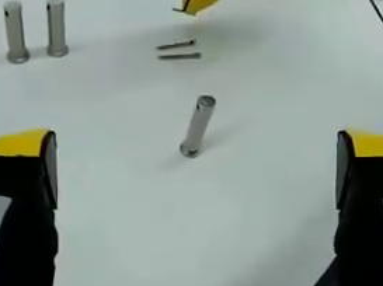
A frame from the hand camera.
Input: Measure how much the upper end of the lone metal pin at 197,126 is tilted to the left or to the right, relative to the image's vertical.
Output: 20 degrees right
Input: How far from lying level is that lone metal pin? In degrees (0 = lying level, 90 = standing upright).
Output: 89 degrees
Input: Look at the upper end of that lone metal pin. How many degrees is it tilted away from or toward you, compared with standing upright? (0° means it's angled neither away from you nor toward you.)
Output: 1 degree away
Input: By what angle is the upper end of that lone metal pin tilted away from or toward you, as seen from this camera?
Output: 49 degrees toward
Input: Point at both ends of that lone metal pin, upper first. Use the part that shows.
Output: 208,95 and 186,157
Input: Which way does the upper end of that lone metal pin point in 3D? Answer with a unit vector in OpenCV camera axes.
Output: (0.20, -0.58, -0.79)
